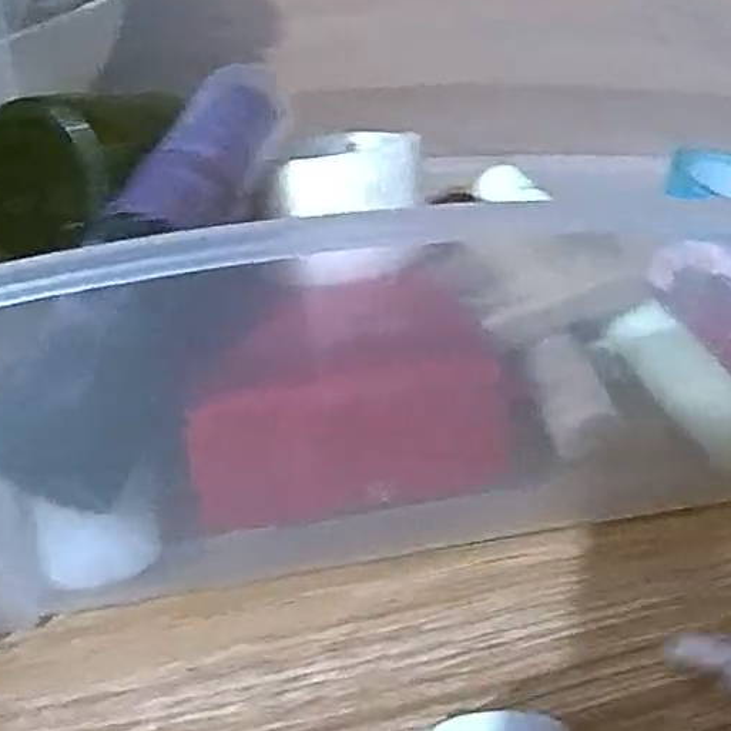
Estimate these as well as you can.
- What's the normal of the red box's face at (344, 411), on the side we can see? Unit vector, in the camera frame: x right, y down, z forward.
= [0.21, 0.71, -0.67]
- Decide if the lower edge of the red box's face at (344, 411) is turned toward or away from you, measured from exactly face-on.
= Away from me
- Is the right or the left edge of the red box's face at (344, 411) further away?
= The right edge
